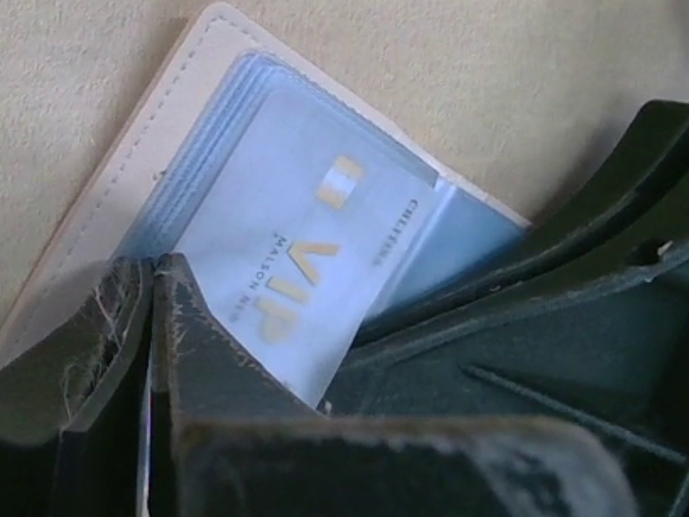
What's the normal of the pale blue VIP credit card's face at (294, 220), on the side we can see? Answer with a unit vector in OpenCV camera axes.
[0.52, 0.22, -0.83]

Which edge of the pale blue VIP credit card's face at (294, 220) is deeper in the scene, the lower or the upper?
Lower

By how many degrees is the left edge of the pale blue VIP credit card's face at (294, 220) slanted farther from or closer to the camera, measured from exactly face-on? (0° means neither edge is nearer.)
28 deg closer

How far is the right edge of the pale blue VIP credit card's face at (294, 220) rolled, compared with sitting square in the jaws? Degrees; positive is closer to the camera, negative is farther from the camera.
-19

